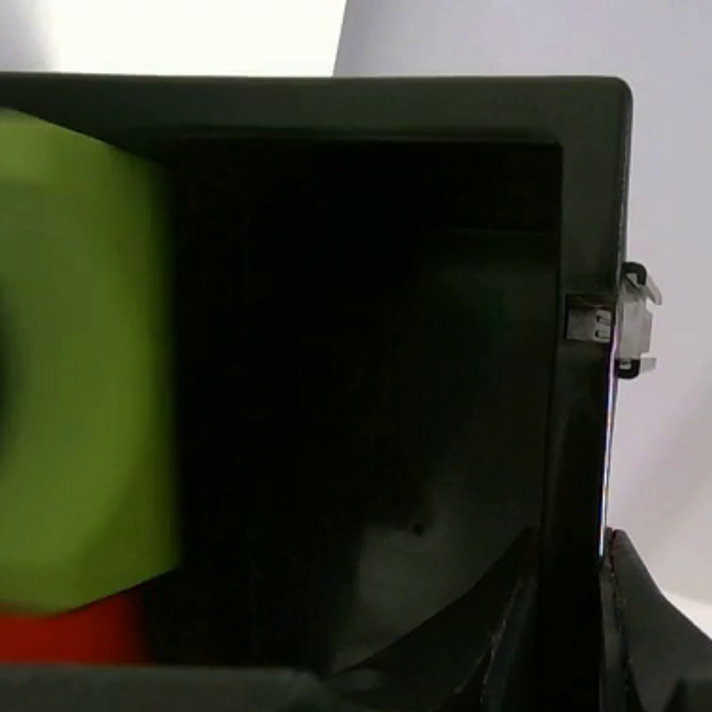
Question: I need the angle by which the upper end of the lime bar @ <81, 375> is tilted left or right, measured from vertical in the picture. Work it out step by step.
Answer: Ends: upper <81, 128>; lower <82, 610>
Result: 0°

